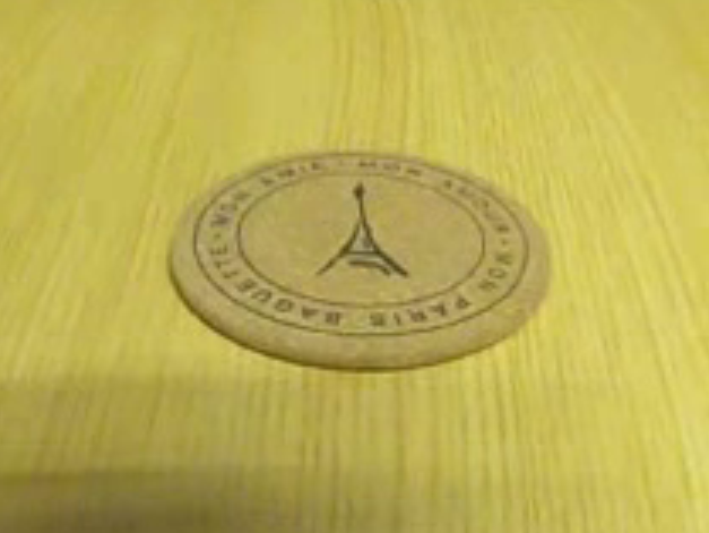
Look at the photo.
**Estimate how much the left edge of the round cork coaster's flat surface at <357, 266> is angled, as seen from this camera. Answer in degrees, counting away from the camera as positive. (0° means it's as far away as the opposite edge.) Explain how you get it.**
Normal (right, down, forward): (0.04, -0.79, -0.61)
Result: -4

